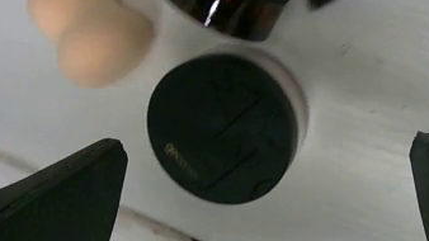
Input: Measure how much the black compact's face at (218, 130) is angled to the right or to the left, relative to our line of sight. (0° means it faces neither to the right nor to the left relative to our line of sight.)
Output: 24° left
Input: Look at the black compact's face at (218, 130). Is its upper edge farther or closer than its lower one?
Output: closer
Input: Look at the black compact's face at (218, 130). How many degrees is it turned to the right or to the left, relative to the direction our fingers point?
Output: 19° left
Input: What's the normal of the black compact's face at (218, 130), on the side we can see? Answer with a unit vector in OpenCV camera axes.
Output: x=-0.39, y=0.32, z=-0.86
